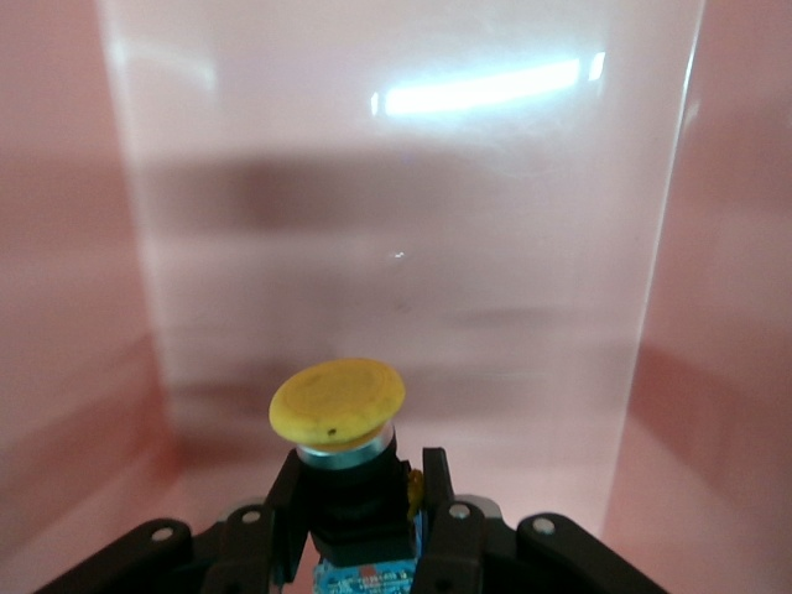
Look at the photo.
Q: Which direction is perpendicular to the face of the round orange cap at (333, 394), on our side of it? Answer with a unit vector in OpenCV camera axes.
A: [-0.12, -0.91, -0.40]
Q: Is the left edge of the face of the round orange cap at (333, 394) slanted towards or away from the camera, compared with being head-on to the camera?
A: away
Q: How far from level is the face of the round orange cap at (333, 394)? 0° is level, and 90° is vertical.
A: 86 degrees
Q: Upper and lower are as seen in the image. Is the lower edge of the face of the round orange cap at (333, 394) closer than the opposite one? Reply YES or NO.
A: YES
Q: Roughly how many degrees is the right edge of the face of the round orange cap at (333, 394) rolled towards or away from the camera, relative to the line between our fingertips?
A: towards by 6 degrees
